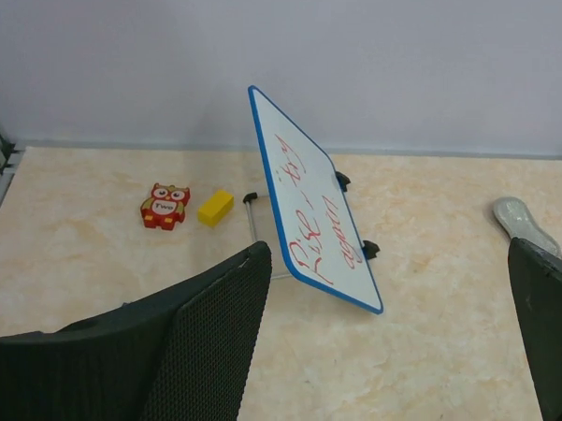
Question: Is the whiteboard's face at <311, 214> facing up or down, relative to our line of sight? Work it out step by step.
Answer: Normal (right, down, forward): (0.78, -0.49, -0.40)
Result: Up.

